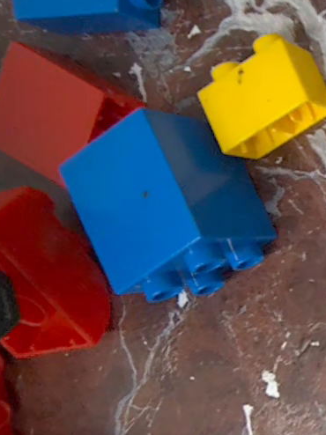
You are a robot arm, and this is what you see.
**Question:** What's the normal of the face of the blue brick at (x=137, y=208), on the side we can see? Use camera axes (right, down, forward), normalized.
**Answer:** [-0.70, 0.00, -0.71]

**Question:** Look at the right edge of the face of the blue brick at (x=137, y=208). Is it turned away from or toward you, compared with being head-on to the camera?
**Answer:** toward

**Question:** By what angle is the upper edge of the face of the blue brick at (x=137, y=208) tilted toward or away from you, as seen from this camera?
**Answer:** 1° away

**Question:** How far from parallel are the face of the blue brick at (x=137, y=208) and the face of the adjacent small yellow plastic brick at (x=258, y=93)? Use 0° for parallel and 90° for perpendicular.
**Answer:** 0°

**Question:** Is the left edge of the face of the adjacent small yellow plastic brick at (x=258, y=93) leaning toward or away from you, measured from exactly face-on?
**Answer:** away

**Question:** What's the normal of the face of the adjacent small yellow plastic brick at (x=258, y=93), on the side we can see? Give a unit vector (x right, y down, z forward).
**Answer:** [-0.70, 0.00, -0.72]

